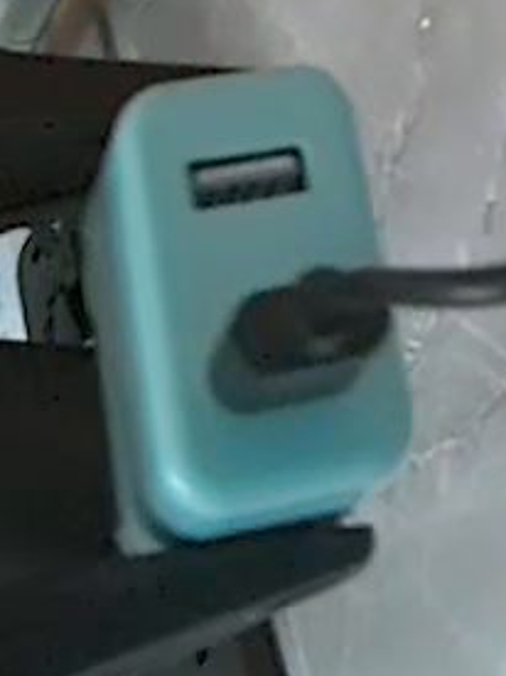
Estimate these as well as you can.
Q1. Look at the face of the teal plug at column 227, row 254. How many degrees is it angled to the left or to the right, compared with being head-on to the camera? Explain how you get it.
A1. Normal (right, down, forward): x=0.17, y=-0.24, z=-0.96
Result: to the right by 10°

